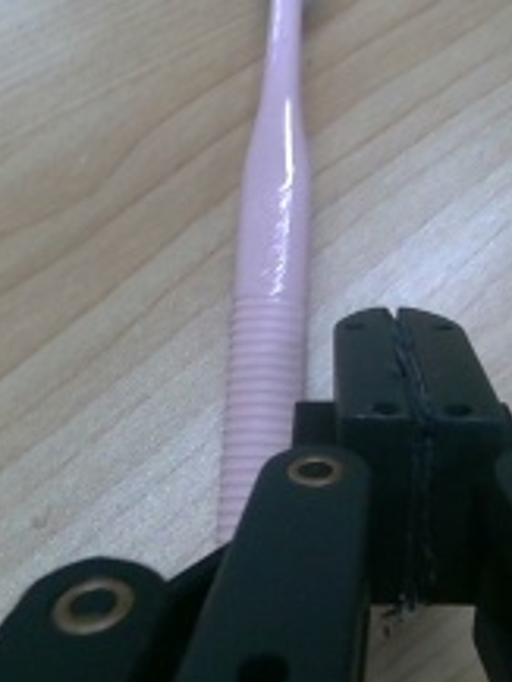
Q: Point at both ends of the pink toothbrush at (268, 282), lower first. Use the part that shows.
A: (249, 540) and (289, 0)
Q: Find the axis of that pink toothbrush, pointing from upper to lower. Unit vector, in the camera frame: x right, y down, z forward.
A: (-0.07, 0.91, -0.41)
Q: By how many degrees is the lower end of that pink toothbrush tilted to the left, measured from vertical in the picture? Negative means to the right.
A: 4
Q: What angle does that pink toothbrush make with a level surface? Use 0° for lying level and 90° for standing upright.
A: 1°
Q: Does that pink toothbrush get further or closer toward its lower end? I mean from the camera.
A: closer
